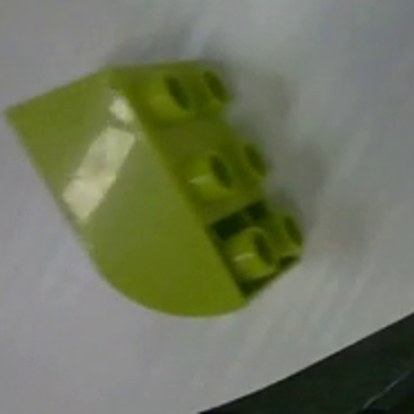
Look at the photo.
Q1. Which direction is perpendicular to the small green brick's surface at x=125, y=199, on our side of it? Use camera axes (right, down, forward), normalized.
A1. [-0.35, 0.17, -0.92]

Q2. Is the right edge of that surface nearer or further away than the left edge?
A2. nearer

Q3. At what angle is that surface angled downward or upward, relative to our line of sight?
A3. 10° downward

